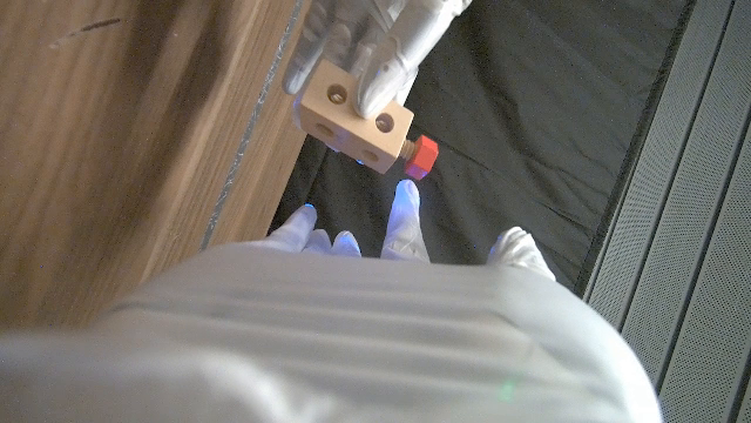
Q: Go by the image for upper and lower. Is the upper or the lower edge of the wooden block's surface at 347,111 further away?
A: The upper edge
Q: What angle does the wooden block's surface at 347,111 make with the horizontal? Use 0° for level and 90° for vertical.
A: 86°
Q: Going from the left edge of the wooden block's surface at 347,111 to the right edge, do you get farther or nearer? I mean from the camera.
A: Farther
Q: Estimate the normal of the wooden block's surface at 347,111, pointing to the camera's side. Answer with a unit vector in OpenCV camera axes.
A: (0.24, -0.18, -0.95)
